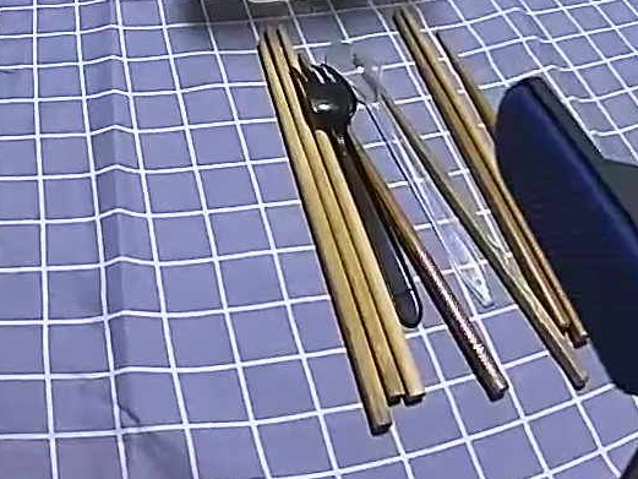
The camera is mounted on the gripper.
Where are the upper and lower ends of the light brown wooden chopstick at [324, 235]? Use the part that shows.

[263, 36] and [382, 431]

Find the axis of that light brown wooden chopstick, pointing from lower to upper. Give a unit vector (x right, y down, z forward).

(-0.25, -0.82, 0.51)

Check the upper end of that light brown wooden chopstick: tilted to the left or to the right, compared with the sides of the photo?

left

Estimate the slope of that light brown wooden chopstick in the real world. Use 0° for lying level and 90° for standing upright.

0°

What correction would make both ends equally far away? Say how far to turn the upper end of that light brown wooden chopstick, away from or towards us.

turn it towards us by 34°

